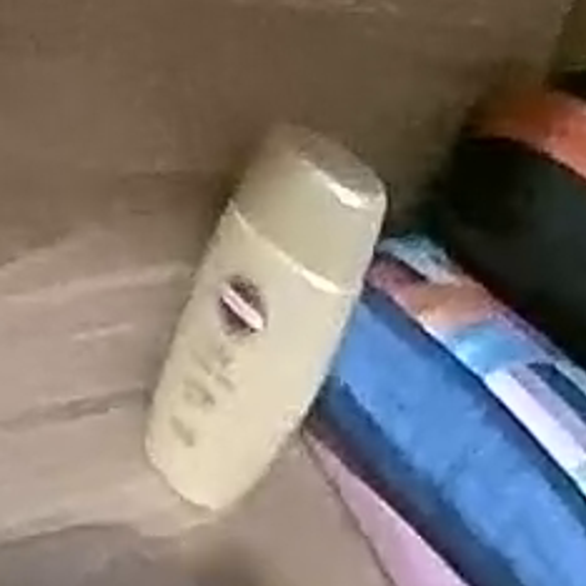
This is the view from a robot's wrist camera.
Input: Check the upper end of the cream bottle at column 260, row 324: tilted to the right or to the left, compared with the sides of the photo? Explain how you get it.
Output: Ends: upper column 335, row 140; lower column 178, row 505
Result: Right.
